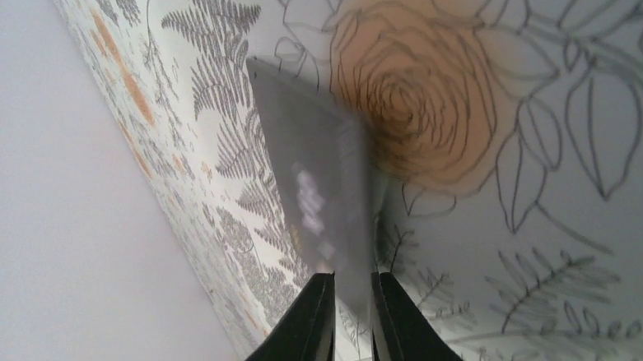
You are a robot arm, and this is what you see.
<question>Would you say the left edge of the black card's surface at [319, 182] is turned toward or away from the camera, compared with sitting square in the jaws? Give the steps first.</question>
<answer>Normal (right, down, forward): x=-0.76, y=0.46, z=-0.46
Line between the fingertips: x=0.99, y=-0.01, z=-0.12
Result: Away</answer>
